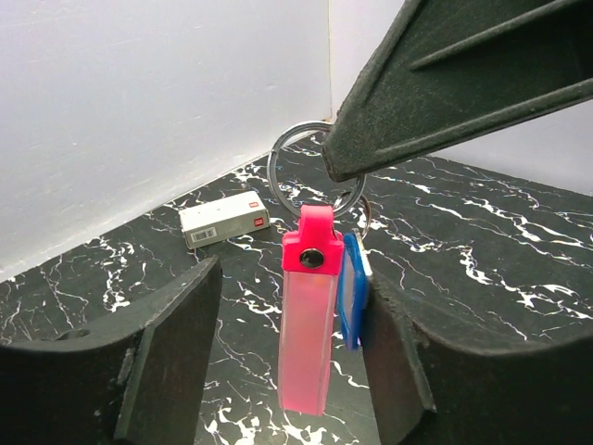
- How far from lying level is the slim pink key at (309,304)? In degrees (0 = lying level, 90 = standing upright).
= 74°
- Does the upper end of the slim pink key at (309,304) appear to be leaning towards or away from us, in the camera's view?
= towards us
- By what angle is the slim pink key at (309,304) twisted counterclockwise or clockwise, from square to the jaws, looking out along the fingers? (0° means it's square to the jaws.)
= 3° clockwise
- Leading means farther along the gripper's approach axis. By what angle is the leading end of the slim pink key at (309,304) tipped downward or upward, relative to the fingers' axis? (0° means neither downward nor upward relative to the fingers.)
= 61° upward
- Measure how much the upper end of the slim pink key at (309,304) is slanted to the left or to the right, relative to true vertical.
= 9° to the right
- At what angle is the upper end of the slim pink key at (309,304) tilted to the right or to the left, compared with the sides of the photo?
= 4° to the right
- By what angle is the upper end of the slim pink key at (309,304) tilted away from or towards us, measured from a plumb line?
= 14° away from us
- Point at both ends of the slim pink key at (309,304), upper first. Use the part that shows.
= (317,205) and (301,413)
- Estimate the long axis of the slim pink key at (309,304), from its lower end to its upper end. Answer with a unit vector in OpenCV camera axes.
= [0.05, -0.94, -0.35]
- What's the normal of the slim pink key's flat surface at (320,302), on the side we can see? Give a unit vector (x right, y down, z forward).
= [-0.10, 0.34, -0.93]
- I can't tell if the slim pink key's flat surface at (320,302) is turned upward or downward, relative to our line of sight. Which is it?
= downward
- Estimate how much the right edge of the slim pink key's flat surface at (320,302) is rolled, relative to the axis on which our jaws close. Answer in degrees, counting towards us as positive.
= 6
